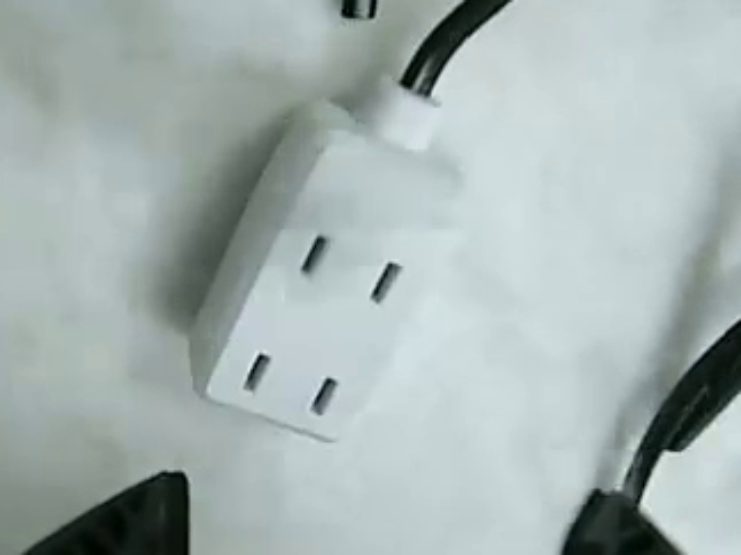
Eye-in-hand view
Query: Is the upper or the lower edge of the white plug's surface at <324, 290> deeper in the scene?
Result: The lower edge.
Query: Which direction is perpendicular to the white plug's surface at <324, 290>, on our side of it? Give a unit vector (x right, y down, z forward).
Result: x=0.16, y=0.36, z=-0.92
